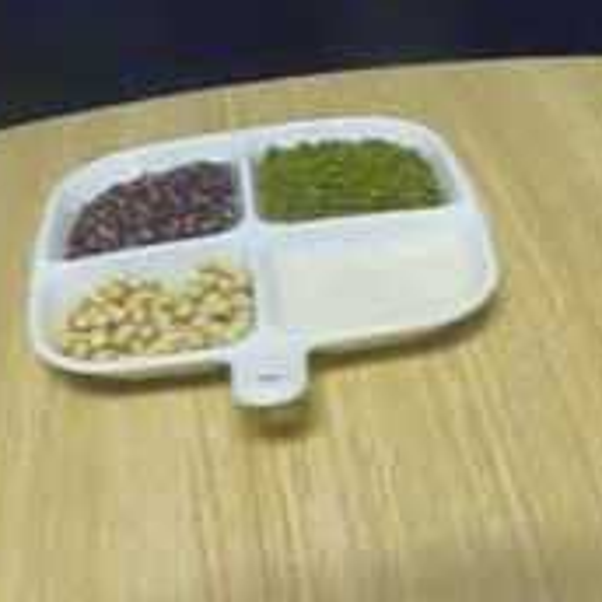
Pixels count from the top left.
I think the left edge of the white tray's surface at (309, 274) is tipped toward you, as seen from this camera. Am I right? no
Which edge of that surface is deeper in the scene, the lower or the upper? the upper edge
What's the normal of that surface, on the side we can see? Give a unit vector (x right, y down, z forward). (-0.17, -0.78, -0.60)
